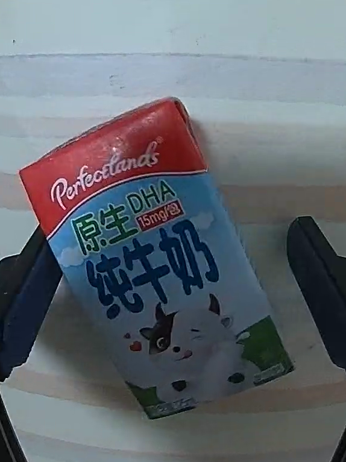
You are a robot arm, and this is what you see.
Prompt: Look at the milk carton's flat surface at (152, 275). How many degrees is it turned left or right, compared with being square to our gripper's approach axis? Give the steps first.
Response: Normal (right, down, forward): x=-0.04, y=0.15, z=-0.99
Fingers: x=0.01, y=-0.52, z=0.86
Result: left by 2°

